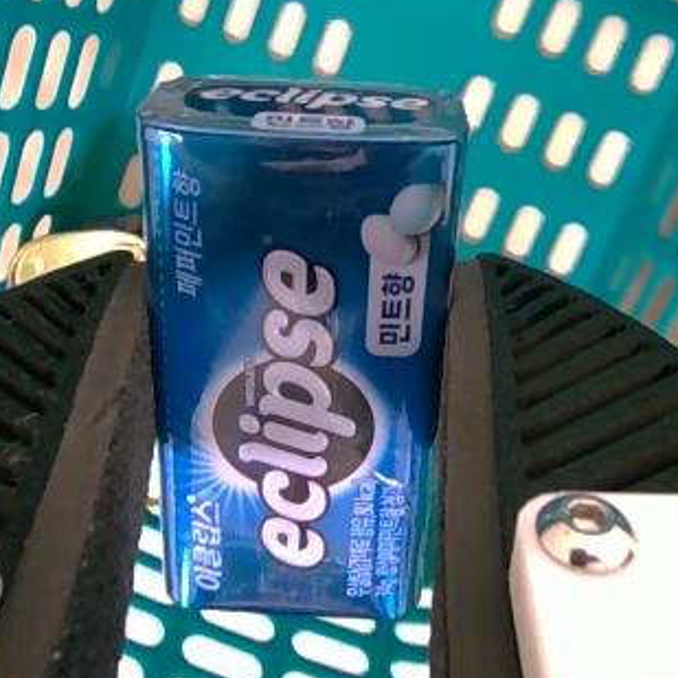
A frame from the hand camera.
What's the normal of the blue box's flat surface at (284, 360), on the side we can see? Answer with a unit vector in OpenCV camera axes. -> [-0.07, 0.47, -0.88]
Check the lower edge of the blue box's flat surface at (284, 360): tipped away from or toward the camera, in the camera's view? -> away from the camera
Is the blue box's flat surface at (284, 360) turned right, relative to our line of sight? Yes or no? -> no
